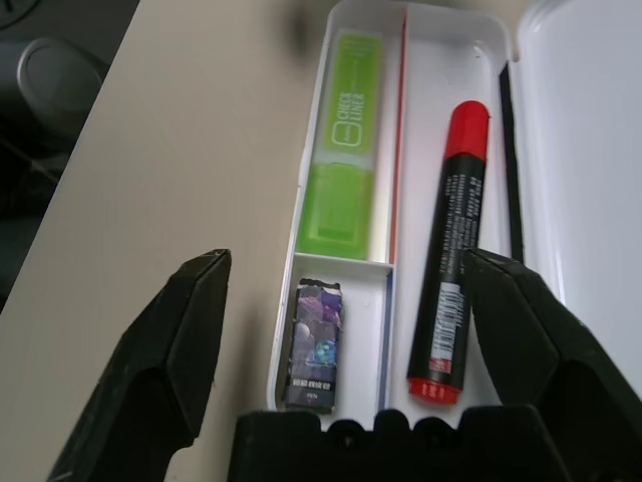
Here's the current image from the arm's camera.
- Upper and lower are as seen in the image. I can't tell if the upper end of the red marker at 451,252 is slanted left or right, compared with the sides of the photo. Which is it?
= Right
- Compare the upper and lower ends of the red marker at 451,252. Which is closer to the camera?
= The lower end
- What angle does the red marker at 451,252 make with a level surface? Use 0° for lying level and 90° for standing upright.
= 1 deg
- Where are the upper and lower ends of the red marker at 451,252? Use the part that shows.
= 474,100 and 427,402
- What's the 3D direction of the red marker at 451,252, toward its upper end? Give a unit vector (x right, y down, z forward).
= [0.26, -0.90, 0.35]
